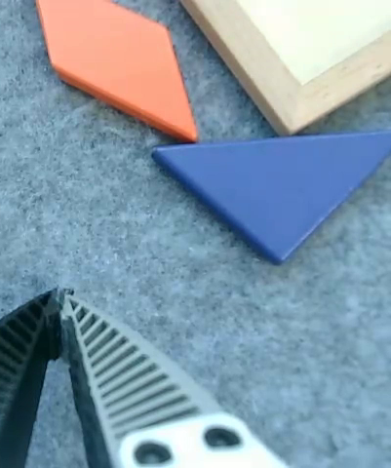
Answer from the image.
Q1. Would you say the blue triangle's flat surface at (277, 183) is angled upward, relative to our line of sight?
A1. Yep

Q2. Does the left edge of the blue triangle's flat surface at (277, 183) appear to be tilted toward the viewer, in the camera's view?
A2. Yep

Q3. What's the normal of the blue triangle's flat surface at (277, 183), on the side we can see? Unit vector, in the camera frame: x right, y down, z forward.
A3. x=0.08, y=-0.07, z=-0.99

